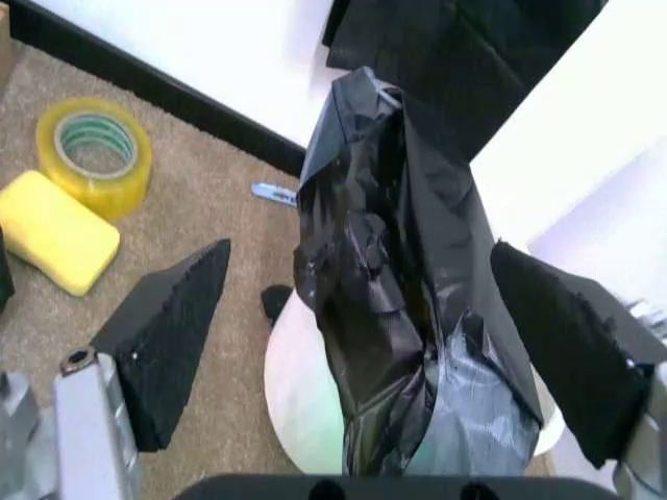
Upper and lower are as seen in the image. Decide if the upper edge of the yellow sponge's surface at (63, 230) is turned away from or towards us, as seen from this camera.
away
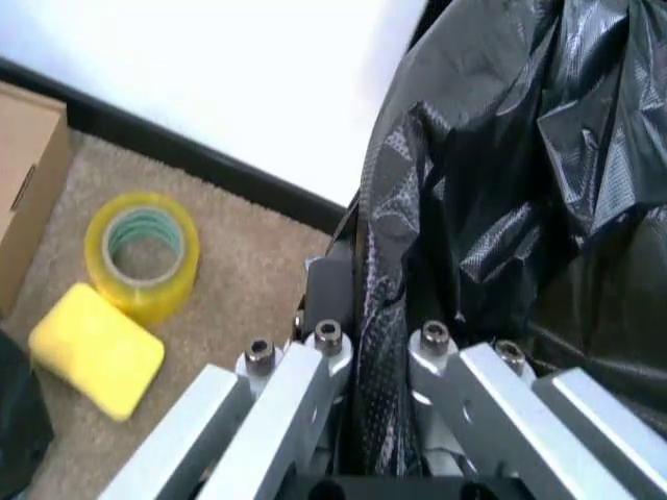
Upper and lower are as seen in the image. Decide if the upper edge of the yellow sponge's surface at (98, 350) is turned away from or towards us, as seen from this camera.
away
